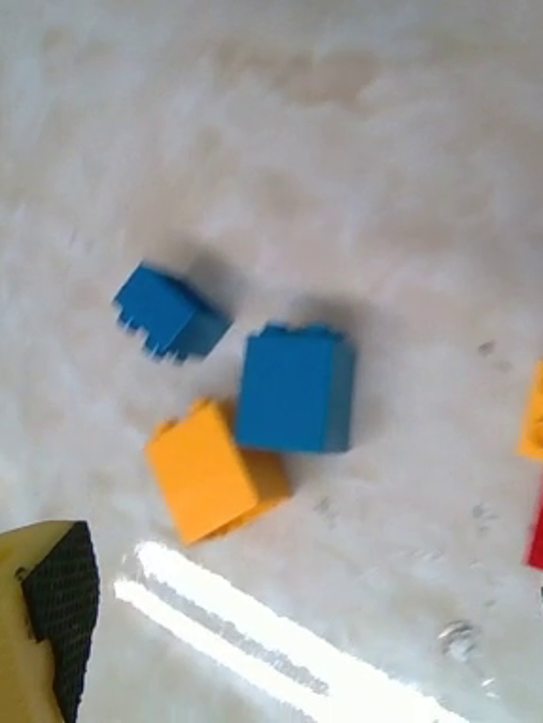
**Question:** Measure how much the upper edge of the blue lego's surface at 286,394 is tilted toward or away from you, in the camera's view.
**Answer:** away by 3°

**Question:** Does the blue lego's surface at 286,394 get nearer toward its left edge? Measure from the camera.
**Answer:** nope

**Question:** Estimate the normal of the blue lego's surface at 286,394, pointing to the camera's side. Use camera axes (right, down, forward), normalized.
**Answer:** (-0.37, -0.09, -0.92)

